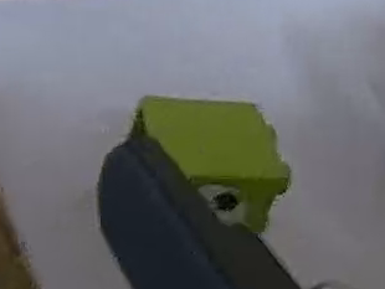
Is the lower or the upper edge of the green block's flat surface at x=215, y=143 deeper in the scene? Upper
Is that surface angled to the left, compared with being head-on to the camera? Nope
